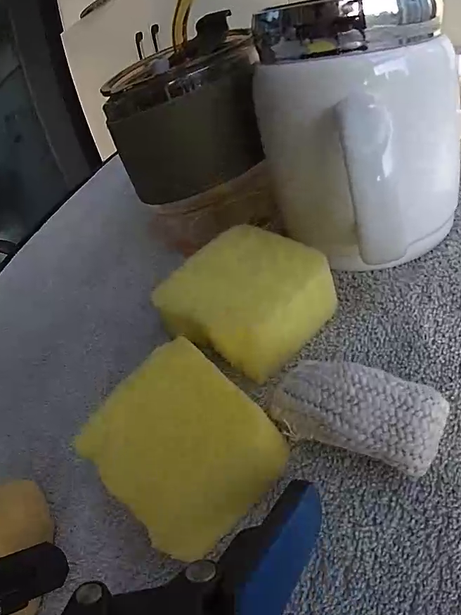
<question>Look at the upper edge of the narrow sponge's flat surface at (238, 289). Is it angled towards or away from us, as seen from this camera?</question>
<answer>Away.</answer>
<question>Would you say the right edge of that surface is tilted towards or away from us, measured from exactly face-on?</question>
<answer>Towards.</answer>
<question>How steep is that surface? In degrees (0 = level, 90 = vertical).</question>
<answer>1 degree.</answer>
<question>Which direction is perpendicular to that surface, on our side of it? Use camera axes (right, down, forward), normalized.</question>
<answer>[-0.37, -0.69, -0.62]</answer>
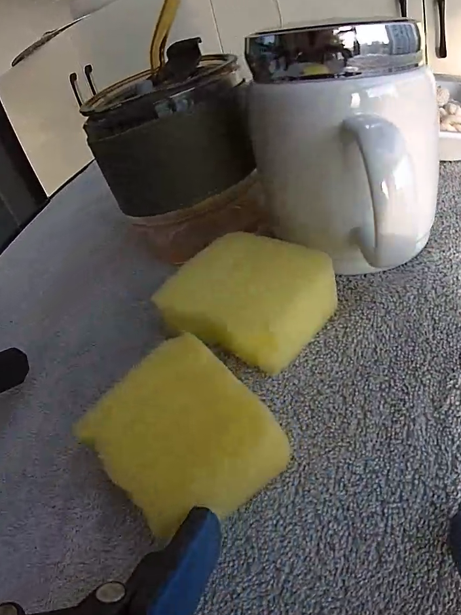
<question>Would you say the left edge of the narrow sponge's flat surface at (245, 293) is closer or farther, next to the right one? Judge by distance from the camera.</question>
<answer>Farther.</answer>
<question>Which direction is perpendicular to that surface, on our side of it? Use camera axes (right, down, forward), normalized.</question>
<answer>[-0.29, -0.70, -0.66]</answer>
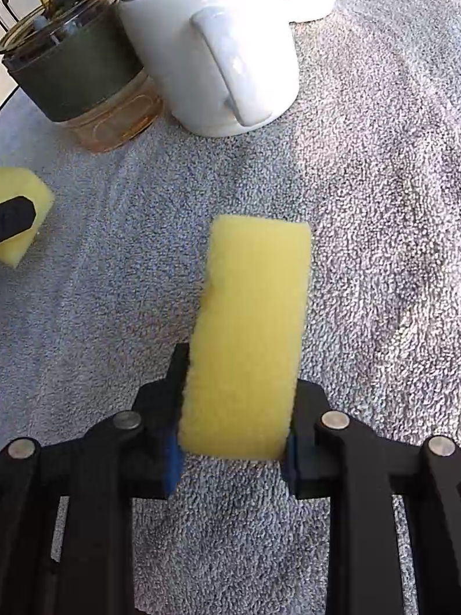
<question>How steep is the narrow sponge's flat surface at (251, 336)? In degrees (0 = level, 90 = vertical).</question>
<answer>20 degrees.</answer>
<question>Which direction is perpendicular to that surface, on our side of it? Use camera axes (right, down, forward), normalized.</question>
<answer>[-0.03, -0.18, -0.98]</answer>
